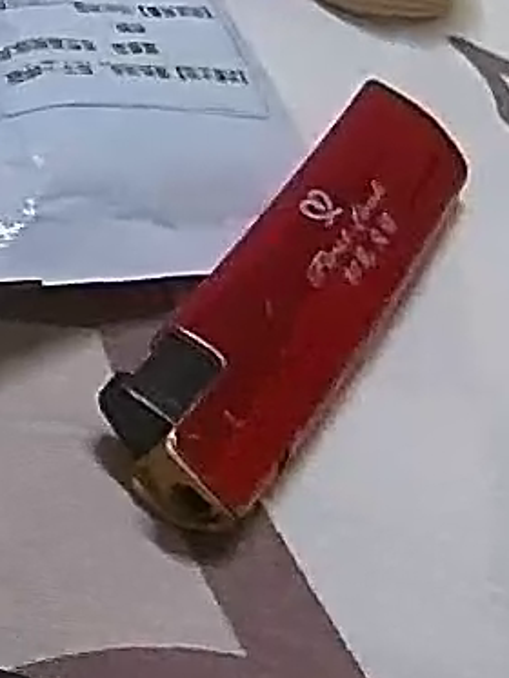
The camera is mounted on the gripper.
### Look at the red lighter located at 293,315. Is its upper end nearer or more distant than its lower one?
More distant

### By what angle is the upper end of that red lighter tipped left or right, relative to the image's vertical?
36° right

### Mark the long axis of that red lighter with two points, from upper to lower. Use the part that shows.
428,111 and 141,507

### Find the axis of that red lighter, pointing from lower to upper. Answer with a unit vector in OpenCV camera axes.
x=0.48, y=-0.57, z=0.67

